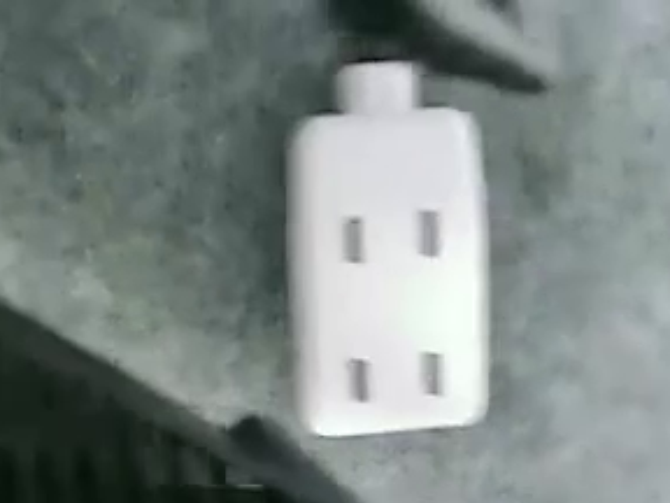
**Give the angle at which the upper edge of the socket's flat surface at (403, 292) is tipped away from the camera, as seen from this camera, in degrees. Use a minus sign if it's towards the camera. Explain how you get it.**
Normal (right, down, forward): (0.06, 0.07, -1.00)
Result: -6

